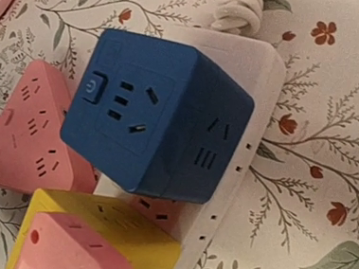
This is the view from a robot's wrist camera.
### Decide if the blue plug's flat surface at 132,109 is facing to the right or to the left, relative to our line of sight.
To the left

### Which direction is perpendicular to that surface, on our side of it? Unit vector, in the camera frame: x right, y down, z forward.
x=-0.49, y=-0.22, z=-0.84

